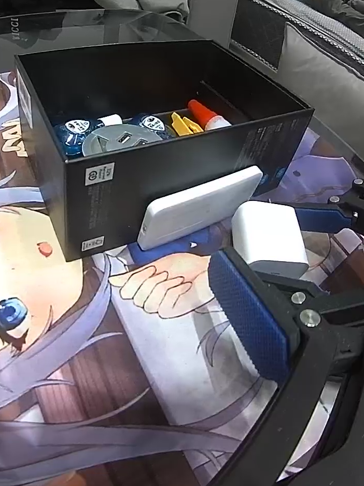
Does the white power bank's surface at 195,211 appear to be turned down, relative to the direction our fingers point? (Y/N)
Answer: Y
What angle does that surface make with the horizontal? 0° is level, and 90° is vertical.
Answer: 89°
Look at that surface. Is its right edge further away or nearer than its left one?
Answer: further away
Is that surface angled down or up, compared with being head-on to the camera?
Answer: down
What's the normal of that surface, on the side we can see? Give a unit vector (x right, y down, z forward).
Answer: [0.52, 0.75, -0.40]
